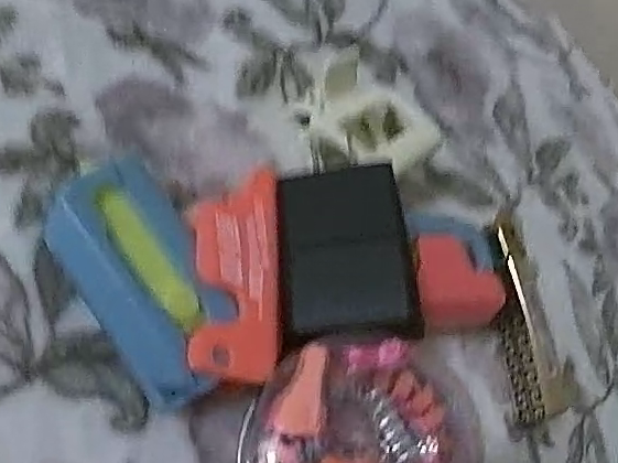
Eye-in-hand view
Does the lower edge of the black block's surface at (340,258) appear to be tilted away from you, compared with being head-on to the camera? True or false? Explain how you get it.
Normal (right, down, forward): (-0.17, -0.41, -0.90)
Result: false

